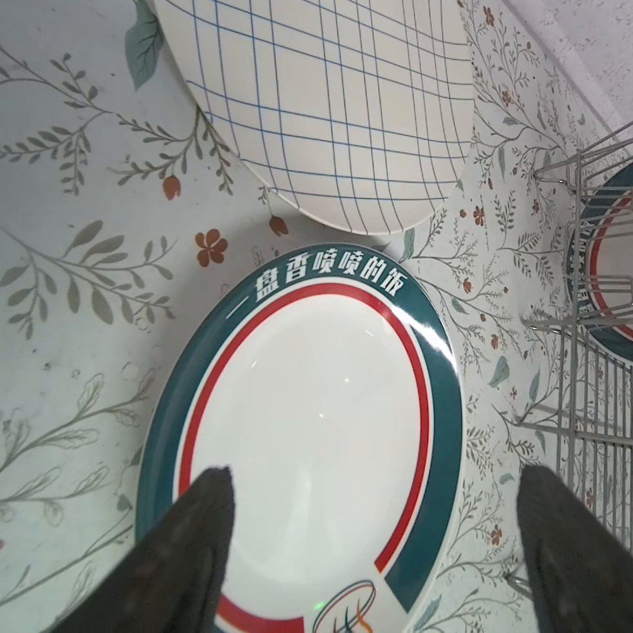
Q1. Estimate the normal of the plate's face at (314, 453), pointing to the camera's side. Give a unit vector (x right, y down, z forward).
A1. [0.57, -0.04, -0.82]

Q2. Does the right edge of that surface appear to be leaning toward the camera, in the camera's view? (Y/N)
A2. N

